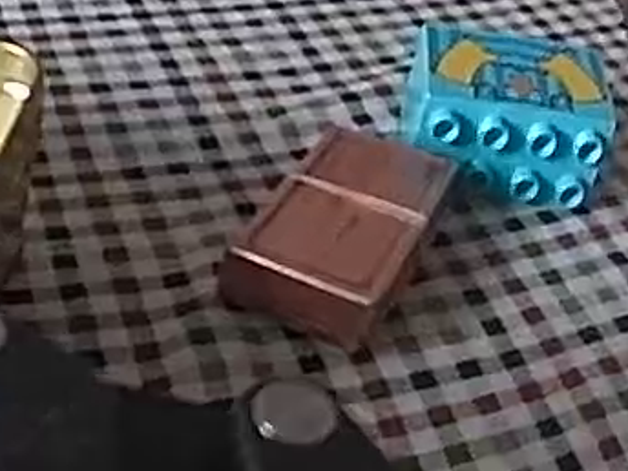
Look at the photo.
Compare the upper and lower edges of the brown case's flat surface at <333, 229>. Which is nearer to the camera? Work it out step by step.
Normal (right, down, forward): [0.18, -0.80, -0.58]
Result: the lower edge
